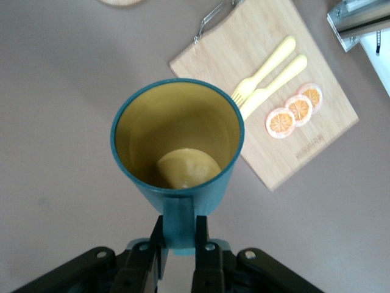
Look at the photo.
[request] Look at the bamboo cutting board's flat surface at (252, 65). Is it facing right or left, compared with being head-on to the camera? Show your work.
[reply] Normal (right, down, forward): (0.13, 0.26, -0.96)
Result: Right
